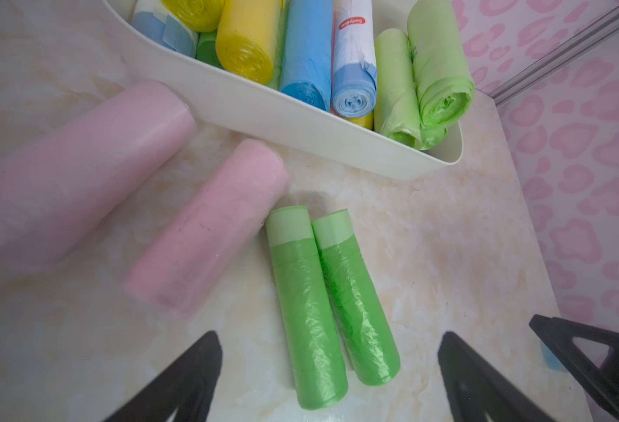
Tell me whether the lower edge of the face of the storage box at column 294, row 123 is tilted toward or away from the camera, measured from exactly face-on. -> away
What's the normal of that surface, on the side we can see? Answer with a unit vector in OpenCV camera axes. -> x=-0.05, y=0.96, z=-0.27
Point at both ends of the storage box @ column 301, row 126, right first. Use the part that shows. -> column 449, row 181 and column 100, row 52
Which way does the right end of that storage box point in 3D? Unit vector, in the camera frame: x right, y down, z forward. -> x=0.90, y=0.16, z=0.41
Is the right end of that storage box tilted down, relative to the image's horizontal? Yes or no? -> yes
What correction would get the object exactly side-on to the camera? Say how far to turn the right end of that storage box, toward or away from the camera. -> turn it 28° toward the camera
